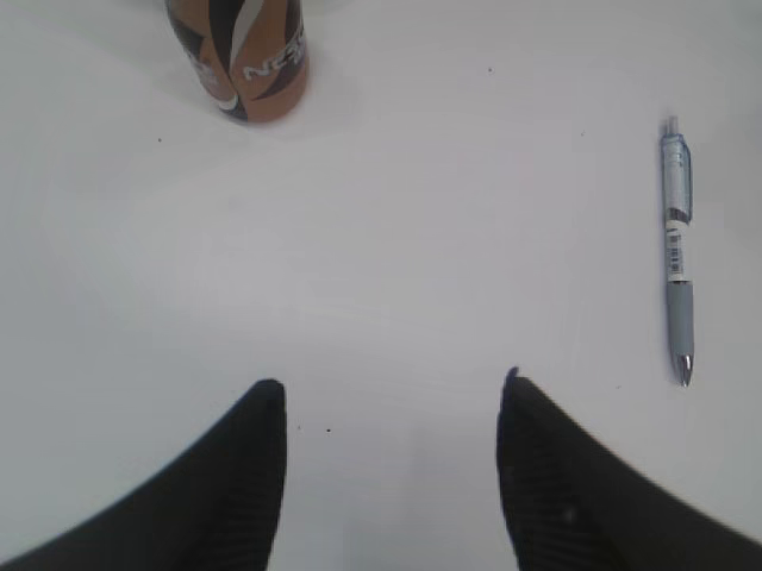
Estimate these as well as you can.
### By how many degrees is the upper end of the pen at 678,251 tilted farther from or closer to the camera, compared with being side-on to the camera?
Farther by 11°.

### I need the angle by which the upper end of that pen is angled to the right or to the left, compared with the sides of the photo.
Left by 2°.

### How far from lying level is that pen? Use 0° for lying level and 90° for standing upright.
0°.

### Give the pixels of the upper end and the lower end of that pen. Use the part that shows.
674,116 and 682,385

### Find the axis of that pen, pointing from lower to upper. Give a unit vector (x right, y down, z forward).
(0.05, -0.99, 0.12)

